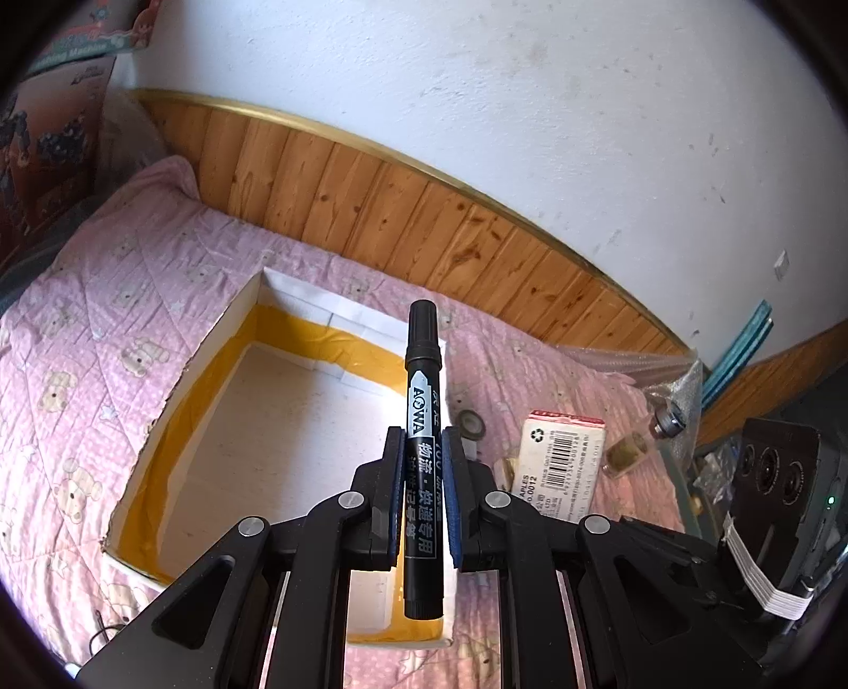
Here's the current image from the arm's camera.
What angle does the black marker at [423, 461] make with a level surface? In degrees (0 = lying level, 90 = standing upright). 12 degrees.
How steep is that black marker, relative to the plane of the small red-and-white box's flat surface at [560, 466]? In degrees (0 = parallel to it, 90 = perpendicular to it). 23 degrees.
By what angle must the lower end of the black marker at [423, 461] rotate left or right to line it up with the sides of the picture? 0 degrees.
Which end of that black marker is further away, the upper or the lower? The upper end.
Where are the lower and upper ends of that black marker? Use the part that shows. [423, 619] and [423, 300]
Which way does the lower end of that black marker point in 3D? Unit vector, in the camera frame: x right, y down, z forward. x=0.00, y=0.83, z=-0.56
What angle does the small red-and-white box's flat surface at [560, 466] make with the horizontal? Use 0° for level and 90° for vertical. 65 degrees.
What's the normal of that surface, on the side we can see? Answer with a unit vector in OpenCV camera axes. x=-0.44, y=-0.13, z=-0.89
